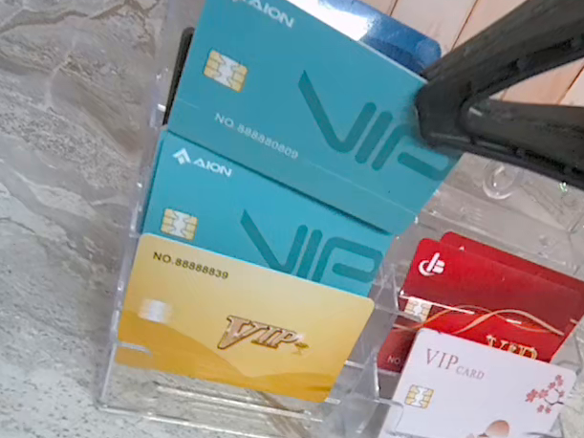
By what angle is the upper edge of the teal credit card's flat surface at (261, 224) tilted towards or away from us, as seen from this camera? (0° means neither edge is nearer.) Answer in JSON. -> {"direction": "towards", "degrees": 28}
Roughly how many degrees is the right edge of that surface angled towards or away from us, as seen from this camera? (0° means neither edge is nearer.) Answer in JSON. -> {"direction": "towards", "degrees": 5}
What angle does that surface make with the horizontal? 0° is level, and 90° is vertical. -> 78°
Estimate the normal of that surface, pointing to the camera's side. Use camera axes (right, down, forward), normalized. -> x=-0.04, y=0.47, z=-0.88
